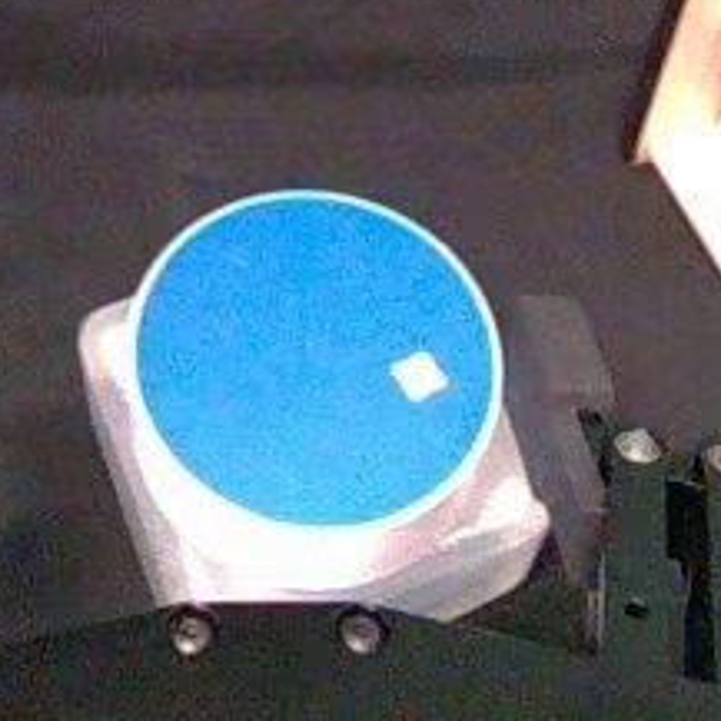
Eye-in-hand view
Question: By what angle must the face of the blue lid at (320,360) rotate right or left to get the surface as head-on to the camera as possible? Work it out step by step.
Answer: Normal (right, down, forward): x=0.06, y=-0.45, z=-0.89
Result: turn it 3° left

